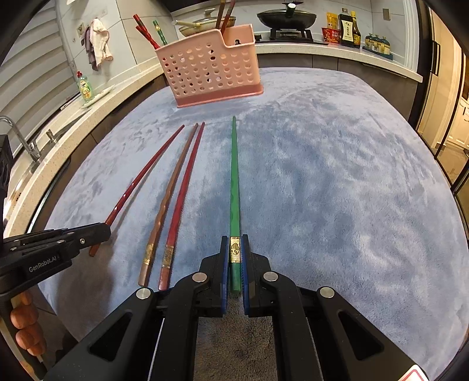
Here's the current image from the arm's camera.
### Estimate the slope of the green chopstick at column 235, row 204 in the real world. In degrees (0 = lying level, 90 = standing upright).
4 degrees.

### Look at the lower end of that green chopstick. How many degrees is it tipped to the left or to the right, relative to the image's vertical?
1 degree right.

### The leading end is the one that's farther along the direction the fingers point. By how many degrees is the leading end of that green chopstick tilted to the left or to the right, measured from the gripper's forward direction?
1 degree left.

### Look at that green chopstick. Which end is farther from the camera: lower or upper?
Upper.

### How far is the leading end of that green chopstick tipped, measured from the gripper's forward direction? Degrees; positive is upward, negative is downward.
34

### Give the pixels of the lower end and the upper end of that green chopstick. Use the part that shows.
column 235, row 293 and column 234, row 116

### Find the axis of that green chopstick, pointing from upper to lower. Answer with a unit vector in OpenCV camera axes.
[0.00, 0.72, -0.69]

